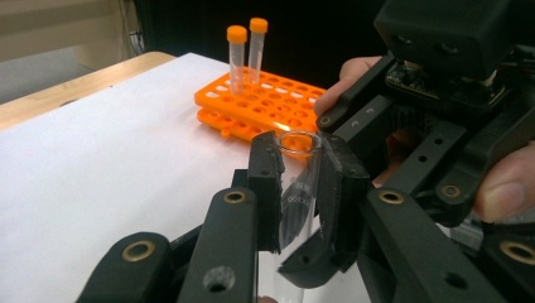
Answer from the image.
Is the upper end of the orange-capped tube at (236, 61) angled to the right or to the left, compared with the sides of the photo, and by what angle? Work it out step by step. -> Ends: upper (237, 26); lower (236, 93)
Result: 1° to the right.
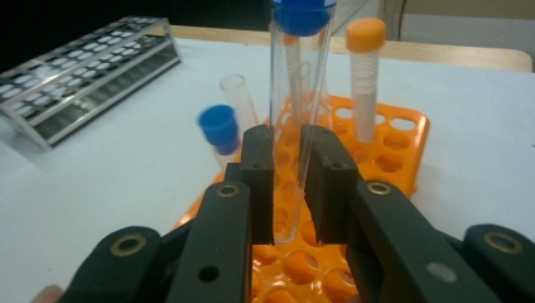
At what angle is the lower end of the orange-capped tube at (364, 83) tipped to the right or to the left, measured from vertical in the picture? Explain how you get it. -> Ends: lower (363, 142); upper (365, 18)
Result: 1° to the left.
